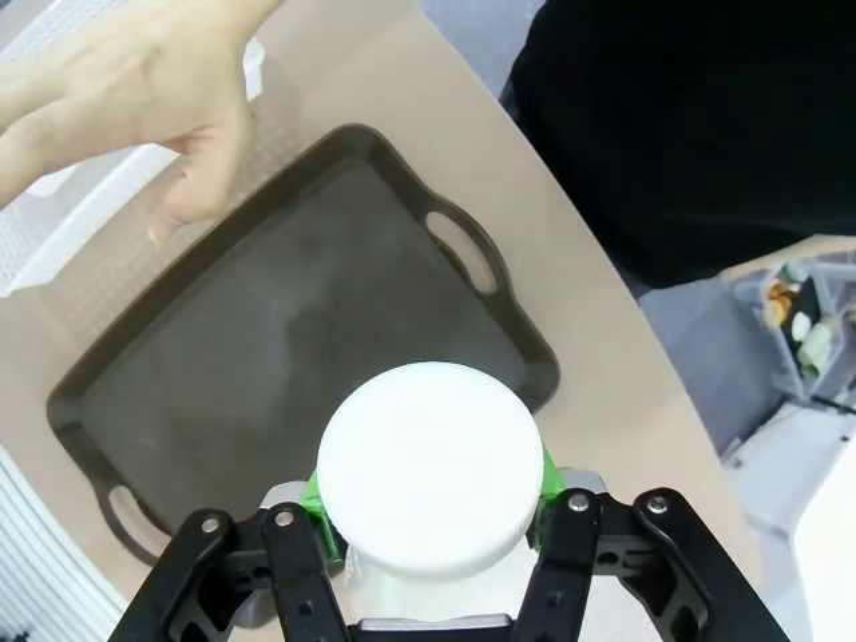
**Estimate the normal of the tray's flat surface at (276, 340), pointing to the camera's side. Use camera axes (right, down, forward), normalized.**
(0.16, 0.06, -0.99)

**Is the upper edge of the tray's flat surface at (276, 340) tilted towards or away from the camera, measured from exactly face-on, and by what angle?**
Towards the camera by 6 deg.

